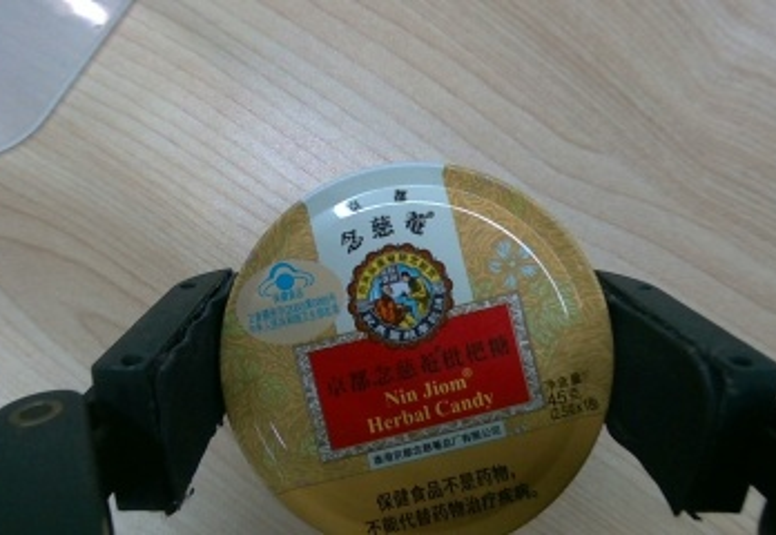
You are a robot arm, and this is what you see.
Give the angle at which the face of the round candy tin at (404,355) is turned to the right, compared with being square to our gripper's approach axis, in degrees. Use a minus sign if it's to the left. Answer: 0
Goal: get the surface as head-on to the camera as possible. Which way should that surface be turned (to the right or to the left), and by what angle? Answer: Turn it to the left by 5°.
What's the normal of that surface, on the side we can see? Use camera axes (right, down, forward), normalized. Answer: x=0.06, y=0.01, z=-1.00
